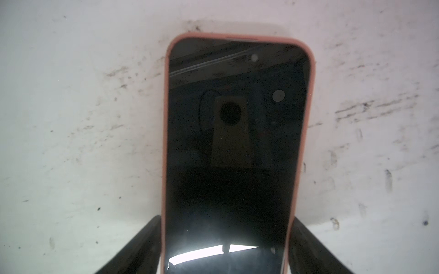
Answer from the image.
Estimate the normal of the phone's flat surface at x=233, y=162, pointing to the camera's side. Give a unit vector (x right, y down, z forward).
x=-0.04, y=0.12, z=-0.99
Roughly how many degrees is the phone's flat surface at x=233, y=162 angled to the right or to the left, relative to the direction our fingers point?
Left by 2°
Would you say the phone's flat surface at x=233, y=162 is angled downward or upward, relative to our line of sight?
Down
